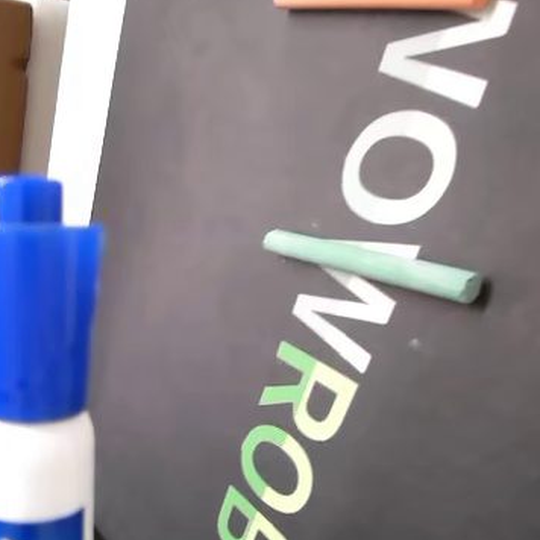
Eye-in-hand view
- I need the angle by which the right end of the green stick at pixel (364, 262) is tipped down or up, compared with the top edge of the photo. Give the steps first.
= Ends: right (478, 292); left (264, 238)
Result: 14° down
